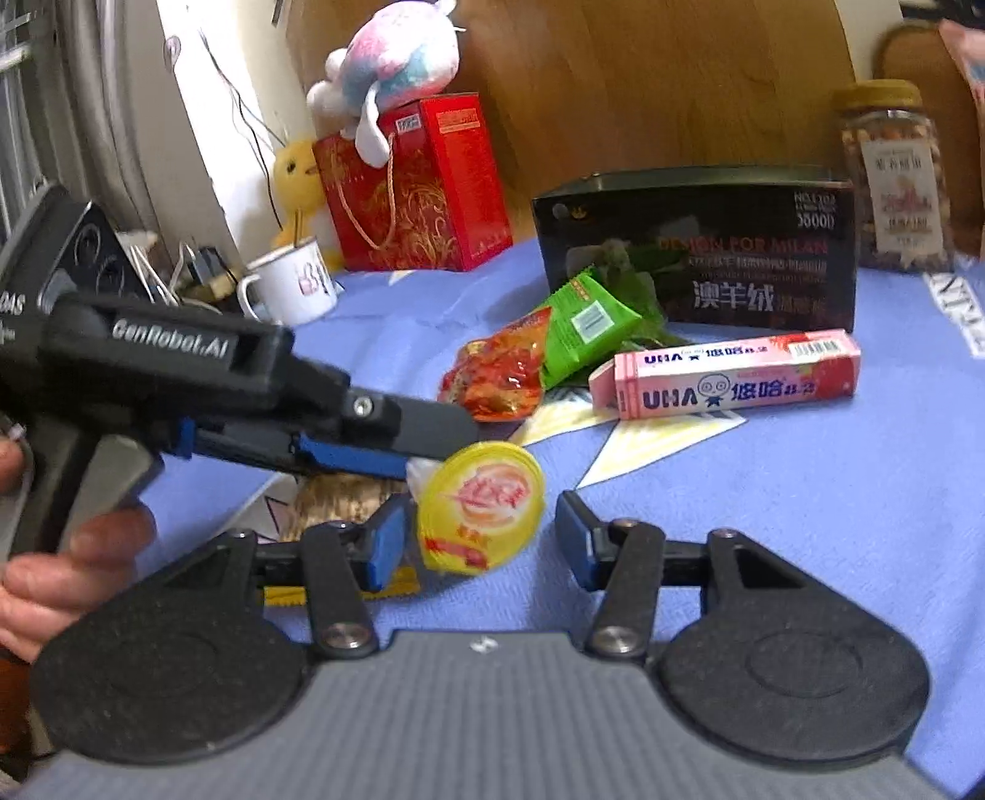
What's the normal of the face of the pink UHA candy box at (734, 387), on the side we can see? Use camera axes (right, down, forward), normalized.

[-0.25, 0.49, -0.84]

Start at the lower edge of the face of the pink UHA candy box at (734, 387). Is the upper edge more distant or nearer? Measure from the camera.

Nearer

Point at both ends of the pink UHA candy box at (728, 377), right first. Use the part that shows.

(861, 360) and (590, 393)

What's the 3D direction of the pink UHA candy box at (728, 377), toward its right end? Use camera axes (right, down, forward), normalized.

[0.94, -0.11, -0.33]

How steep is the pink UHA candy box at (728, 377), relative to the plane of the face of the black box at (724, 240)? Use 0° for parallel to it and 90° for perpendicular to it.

21°

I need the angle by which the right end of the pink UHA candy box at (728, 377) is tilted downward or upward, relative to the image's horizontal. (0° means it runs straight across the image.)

7° upward

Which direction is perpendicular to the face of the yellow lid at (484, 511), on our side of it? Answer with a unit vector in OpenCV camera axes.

[0.47, 0.32, -0.82]

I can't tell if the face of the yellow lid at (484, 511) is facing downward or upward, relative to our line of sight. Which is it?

Downward

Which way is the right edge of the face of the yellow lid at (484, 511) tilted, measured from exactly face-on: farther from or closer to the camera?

Farther from the camera

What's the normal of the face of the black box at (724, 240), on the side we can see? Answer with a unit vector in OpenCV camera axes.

[-0.55, 0.51, -0.66]

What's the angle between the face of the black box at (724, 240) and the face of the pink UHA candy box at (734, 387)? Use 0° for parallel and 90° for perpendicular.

20°

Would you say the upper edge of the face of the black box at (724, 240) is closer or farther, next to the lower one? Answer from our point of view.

Closer

